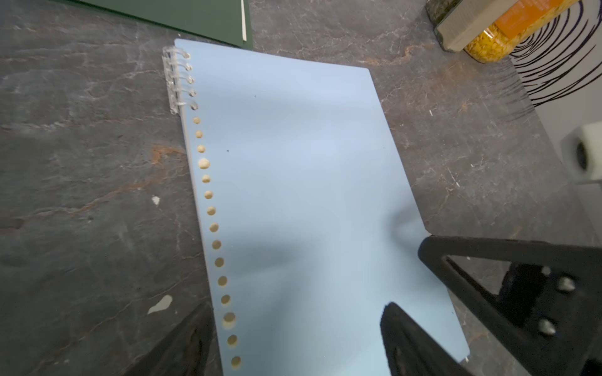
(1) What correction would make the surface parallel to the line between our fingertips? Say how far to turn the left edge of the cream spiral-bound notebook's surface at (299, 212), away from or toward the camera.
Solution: turn it 23° away from the camera
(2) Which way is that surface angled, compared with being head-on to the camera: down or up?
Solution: up
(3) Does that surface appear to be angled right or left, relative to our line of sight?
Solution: right
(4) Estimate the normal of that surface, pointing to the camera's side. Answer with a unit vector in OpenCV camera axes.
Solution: [0.40, -0.31, -0.86]
